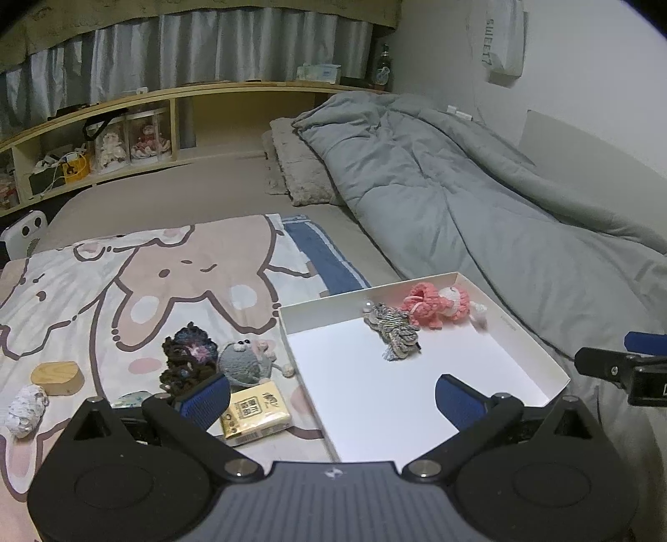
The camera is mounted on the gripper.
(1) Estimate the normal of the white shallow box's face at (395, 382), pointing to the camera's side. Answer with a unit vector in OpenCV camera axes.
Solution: [0.07, -0.83, -0.56]
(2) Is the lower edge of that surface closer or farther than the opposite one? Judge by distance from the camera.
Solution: closer
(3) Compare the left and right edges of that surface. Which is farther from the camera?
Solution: right
